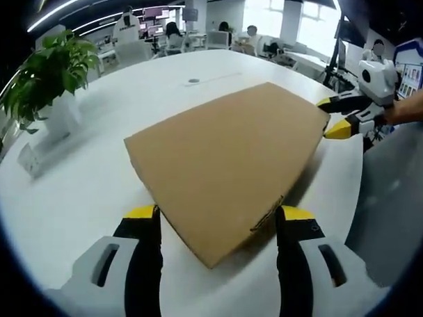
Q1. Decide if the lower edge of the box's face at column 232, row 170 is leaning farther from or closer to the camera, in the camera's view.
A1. closer

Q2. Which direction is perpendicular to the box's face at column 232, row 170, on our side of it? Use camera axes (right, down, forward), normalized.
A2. (0.04, -0.62, -0.78)

